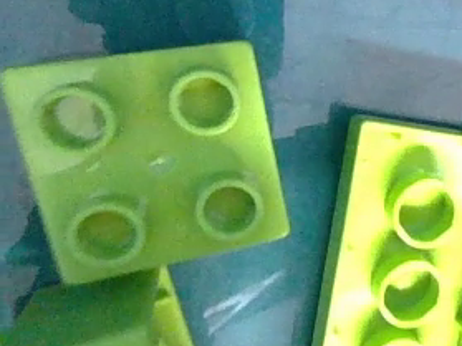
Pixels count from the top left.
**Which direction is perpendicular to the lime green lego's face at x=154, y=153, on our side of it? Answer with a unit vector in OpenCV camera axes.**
[0.01, 0.17, -0.99]

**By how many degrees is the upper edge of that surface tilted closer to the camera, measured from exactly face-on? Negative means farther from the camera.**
8

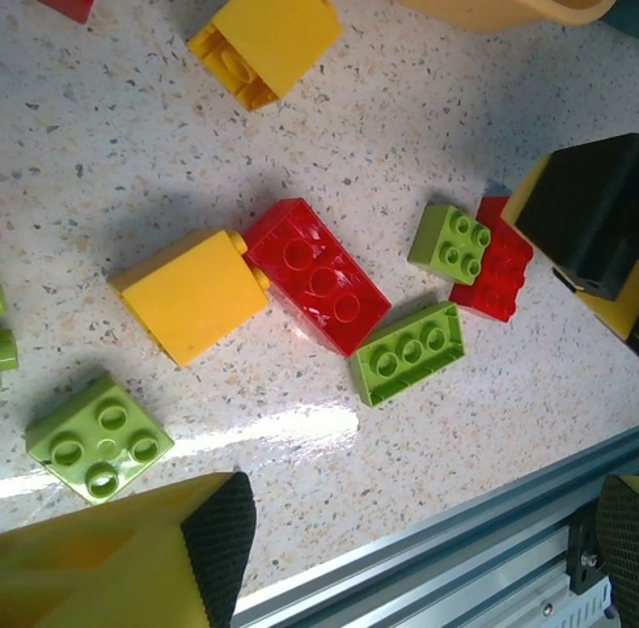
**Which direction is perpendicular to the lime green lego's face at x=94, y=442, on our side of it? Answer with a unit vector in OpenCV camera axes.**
[0.48, 0.10, -0.87]

